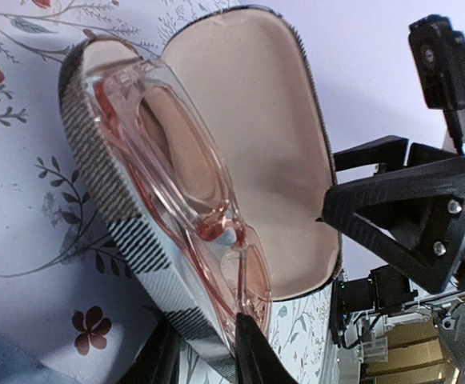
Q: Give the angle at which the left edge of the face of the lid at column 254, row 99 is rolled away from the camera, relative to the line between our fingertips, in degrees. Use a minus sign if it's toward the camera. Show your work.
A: Normal (right, down, forward): [0.02, 0.50, -0.86]
Line between the fingertips: [1.00, 0.00, 0.09]
Result: 4
